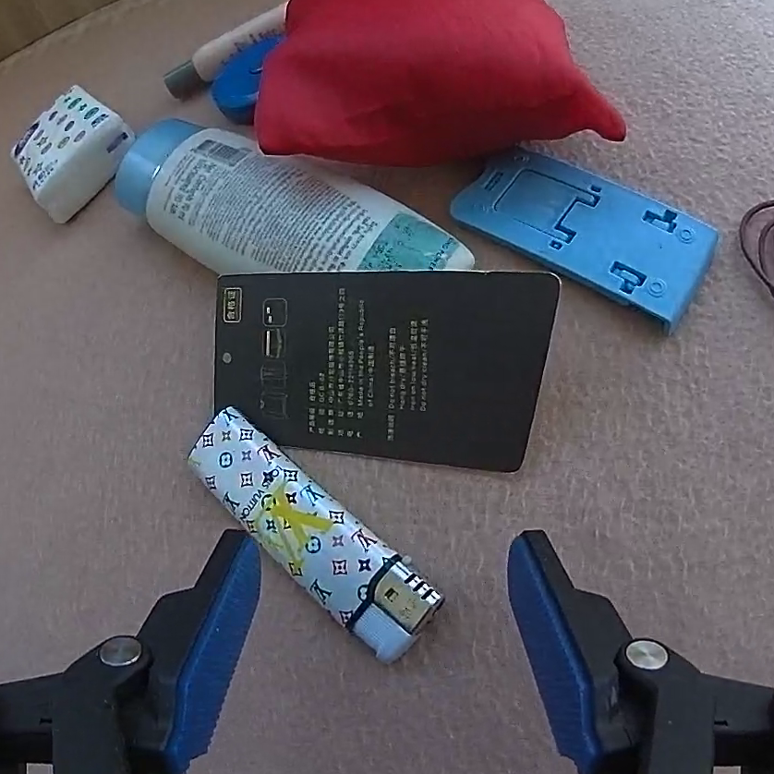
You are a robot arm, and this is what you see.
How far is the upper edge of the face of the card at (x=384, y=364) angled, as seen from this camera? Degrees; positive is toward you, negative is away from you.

5

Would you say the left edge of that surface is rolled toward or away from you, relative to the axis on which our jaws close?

away

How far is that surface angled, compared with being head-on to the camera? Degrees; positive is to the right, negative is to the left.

-22

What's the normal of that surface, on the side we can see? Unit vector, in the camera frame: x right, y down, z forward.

x=-0.37, y=0.13, z=-0.92

